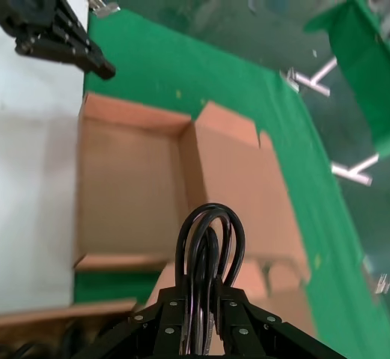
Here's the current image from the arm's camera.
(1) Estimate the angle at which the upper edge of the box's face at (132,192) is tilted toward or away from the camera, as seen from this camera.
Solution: away from the camera by 26 degrees
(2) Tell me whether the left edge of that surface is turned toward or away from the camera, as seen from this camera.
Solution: toward the camera
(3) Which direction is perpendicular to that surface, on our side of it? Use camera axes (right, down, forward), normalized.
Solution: (0.48, -0.46, -0.75)
